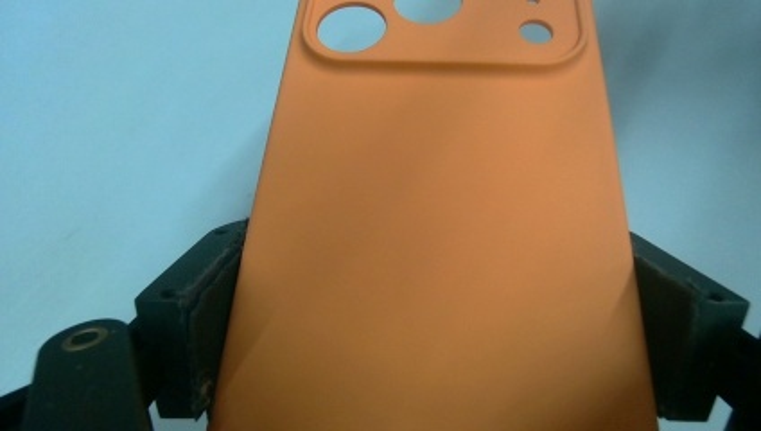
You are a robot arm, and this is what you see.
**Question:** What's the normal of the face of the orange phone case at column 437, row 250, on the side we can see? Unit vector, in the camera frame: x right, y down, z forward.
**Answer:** (-0.03, -0.31, -0.95)

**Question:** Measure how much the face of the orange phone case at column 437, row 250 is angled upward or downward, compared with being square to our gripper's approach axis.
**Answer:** up by 35 degrees

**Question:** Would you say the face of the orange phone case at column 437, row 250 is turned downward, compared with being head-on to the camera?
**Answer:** nope

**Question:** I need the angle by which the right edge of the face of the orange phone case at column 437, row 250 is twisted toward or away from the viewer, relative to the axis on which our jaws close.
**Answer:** toward by 2 degrees

